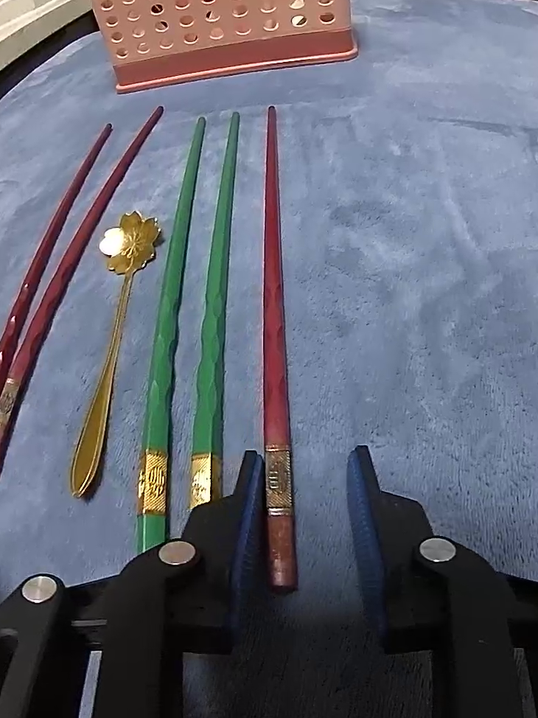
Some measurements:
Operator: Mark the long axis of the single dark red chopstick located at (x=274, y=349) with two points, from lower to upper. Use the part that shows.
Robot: (x=284, y=592) and (x=271, y=106)
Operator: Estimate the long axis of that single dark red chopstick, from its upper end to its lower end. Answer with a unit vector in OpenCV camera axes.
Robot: (0.02, 0.84, -0.54)
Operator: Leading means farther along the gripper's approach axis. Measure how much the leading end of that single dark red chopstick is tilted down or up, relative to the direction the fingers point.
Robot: 42 degrees up
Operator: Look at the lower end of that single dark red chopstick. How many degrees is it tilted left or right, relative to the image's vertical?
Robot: 2 degrees right
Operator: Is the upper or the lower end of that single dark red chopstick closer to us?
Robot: lower
